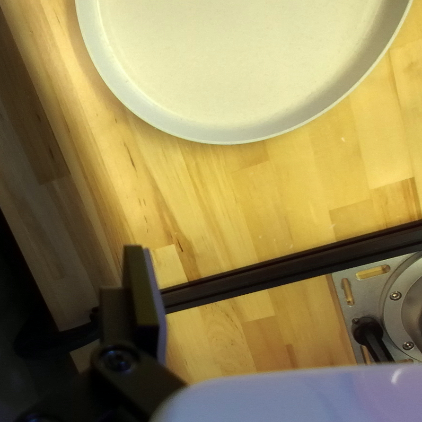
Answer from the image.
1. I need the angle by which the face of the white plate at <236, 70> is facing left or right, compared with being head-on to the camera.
Right by 4°
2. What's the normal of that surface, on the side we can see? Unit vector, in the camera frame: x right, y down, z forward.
x=0.03, y=0.30, z=-0.95
